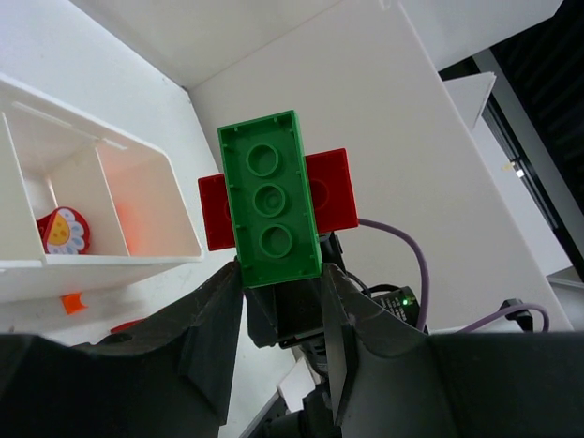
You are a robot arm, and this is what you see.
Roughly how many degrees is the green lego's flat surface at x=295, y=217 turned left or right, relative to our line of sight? 11° left.
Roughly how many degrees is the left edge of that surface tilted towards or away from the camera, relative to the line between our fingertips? 10° away.
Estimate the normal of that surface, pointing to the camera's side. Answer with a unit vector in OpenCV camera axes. [-0.20, -0.01, -0.98]
